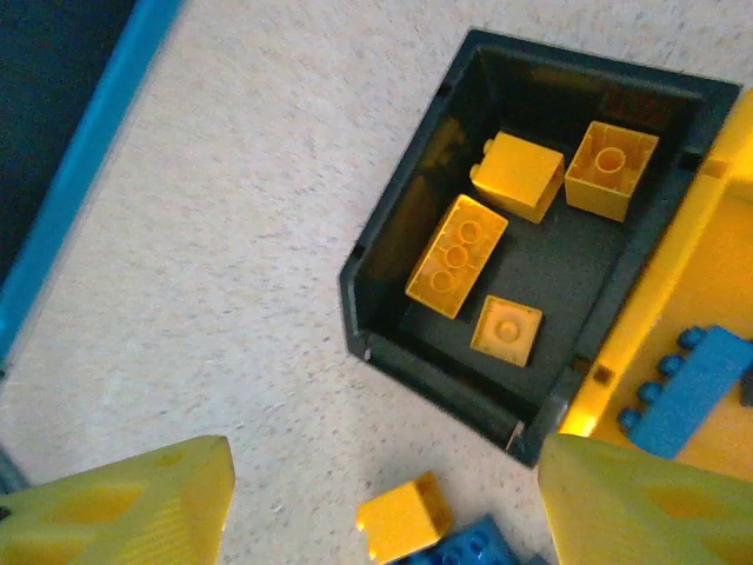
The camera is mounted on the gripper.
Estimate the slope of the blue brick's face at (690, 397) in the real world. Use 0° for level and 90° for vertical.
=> 1 degree
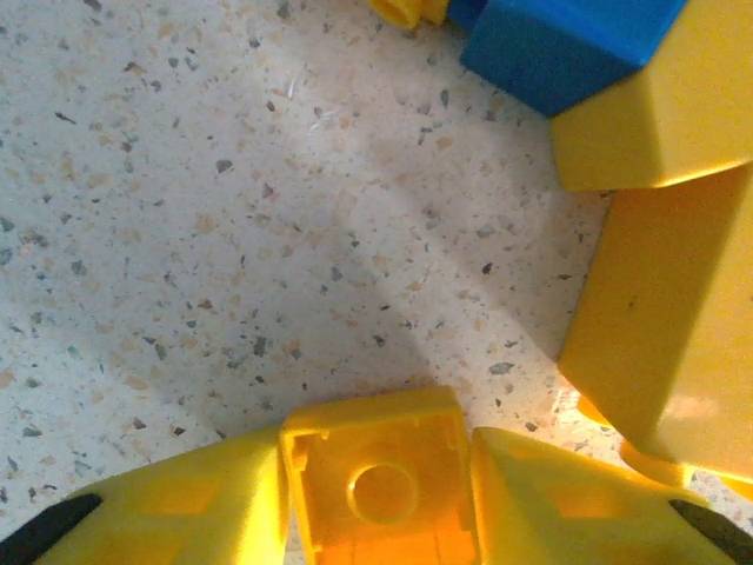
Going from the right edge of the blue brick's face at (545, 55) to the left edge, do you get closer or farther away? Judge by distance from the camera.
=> farther away
